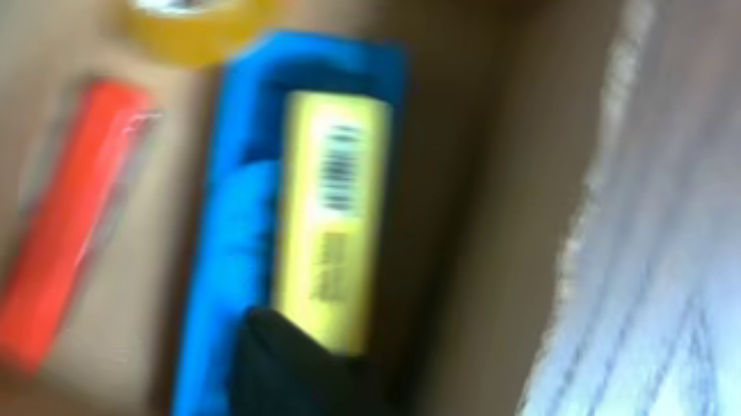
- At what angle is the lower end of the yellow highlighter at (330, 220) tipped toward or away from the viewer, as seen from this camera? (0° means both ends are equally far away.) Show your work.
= Ends: lower (318, 350); upper (341, 95)
Axis, upper to lower (right, down, forward): (-0.11, 0.99, -0.06)
Result: 2 deg toward
